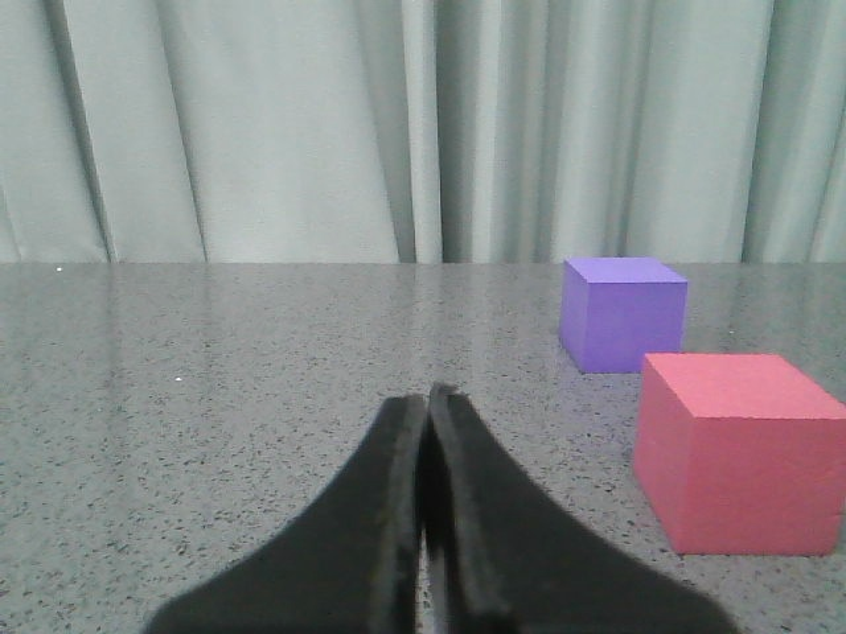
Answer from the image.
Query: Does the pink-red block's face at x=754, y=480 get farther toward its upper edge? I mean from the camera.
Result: Nope.
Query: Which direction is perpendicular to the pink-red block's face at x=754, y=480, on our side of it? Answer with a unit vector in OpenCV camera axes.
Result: (-0.05, 0.34, -0.94)
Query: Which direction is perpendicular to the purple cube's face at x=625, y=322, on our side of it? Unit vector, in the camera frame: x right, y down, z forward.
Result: (0.02, 0.35, -0.94)
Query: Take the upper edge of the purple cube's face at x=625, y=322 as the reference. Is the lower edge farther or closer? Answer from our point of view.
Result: Farther.
